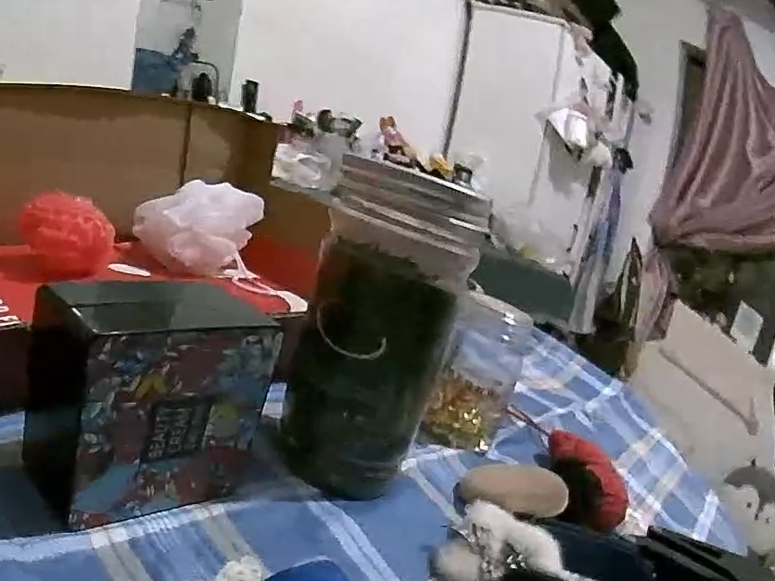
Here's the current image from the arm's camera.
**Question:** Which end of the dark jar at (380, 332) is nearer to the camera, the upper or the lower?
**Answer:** the upper end

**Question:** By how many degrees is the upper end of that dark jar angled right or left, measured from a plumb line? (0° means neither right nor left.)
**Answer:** 1 deg left

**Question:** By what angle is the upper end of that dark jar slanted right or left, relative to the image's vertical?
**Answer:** 18 deg right

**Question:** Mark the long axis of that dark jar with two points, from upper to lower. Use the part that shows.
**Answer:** (424, 173) and (323, 491)

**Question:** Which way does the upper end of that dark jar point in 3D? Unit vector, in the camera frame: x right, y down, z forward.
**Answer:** x=0.32, y=-0.93, z=-0.17

